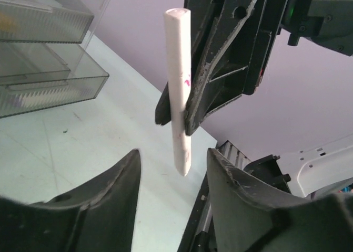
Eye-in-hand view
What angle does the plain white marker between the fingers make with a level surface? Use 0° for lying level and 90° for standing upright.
53°

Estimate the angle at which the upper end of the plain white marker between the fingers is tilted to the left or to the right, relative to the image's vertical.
0°

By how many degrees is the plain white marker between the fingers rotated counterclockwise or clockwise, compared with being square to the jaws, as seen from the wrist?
CCW by 1°

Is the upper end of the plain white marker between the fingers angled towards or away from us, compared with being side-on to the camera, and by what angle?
towards by 35°

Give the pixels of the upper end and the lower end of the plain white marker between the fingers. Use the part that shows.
(178, 8) and (180, 175)

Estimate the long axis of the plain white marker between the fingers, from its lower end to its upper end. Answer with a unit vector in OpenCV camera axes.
x=-0.01, y=-0.79, z=-0.62

